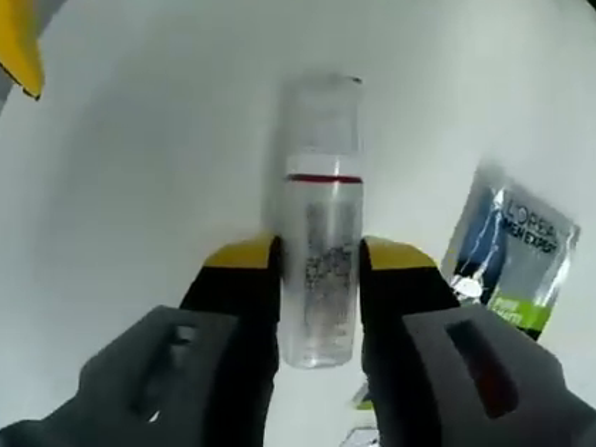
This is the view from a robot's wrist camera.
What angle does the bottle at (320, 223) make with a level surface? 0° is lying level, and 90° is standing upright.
2 degrees

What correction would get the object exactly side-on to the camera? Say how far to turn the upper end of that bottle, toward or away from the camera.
Turn it 7 degrees away from the camera

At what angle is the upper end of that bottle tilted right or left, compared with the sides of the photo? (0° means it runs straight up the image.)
2 degrees right

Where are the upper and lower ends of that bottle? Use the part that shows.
(324, 74) and (316, 368)

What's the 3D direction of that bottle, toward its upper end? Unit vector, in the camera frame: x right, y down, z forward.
x=0.03, y=-1.00, z=-0.09

